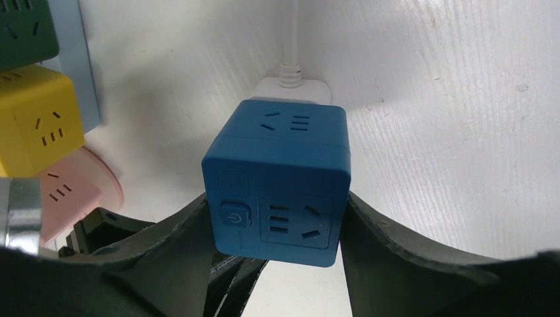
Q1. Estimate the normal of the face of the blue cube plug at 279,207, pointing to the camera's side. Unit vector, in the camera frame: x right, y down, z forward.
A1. (-0.13, 0.52, -0.85)

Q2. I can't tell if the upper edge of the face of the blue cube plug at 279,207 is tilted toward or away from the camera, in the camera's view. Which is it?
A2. Toward

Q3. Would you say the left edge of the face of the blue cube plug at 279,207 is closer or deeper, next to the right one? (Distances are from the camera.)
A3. Deeper

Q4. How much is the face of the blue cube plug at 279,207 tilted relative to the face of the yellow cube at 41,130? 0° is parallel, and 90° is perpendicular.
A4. 82 deg

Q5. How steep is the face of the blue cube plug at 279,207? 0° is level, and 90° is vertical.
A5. 7 deg

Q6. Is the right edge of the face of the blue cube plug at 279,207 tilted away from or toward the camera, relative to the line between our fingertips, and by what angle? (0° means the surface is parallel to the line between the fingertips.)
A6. 7 deg toward

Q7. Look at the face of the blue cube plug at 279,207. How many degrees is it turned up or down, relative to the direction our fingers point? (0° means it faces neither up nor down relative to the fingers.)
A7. 18 deg up

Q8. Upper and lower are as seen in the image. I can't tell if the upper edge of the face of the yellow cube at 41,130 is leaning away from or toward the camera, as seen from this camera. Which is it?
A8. Toward

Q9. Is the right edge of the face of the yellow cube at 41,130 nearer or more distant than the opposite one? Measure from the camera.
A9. More distant

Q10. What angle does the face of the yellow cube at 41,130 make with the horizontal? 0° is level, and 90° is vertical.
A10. 89 deg

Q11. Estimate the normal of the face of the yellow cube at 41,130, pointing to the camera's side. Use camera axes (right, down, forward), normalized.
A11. (0.94, 0.33, -0.10)

